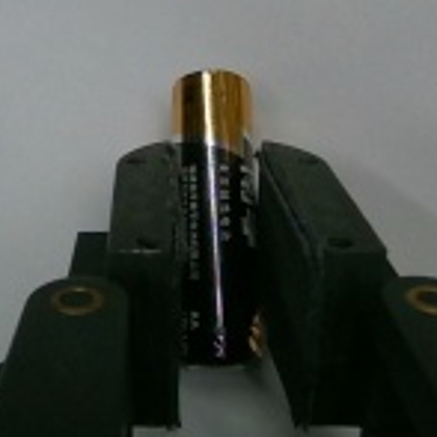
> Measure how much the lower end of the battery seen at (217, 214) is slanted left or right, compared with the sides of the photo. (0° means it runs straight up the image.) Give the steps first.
Ends: lower (221, 364); upper (213, 70)
Result: 2 degrees right
